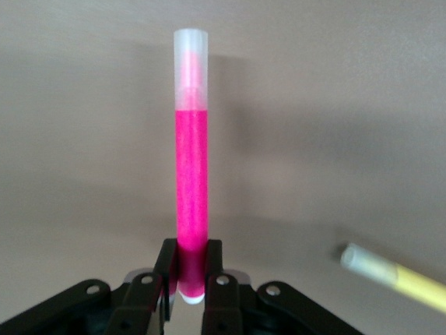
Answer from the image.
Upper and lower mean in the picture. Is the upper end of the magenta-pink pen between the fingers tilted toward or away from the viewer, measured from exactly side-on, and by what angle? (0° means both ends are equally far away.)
11° toward
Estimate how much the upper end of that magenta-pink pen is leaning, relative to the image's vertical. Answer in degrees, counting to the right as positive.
-1
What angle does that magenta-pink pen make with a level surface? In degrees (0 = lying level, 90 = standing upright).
9°
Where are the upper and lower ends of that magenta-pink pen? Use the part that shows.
<190, 29> and <193, 303>
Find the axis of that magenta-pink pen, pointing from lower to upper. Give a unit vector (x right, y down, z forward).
x=0.00, y=-0.99, z=-0.17
